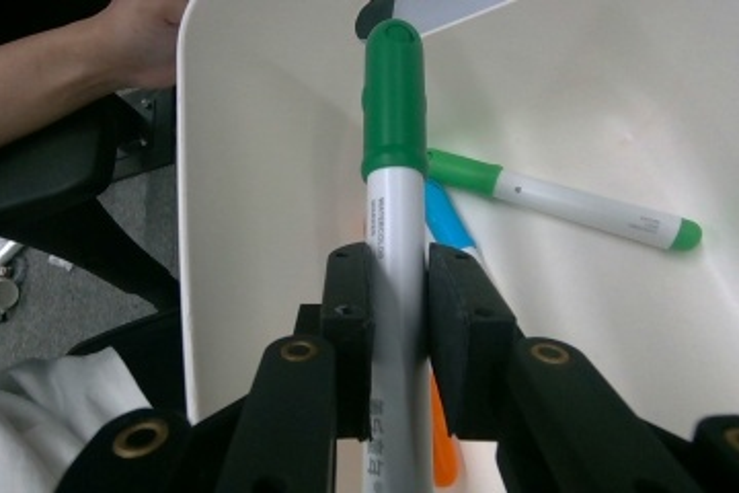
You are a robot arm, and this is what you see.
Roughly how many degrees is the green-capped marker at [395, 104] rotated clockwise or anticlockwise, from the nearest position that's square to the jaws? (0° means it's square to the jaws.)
4° clockwise
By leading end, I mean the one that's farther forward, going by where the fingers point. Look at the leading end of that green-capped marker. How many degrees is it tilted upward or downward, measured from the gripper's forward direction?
57° up
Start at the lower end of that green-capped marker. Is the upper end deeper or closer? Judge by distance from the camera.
deeper
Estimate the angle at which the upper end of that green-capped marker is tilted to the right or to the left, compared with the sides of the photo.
2° right
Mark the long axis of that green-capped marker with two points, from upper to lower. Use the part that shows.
[397, 19] and [392, 180]
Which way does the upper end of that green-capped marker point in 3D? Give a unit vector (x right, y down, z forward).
[0.04, -0.96, 0.27]
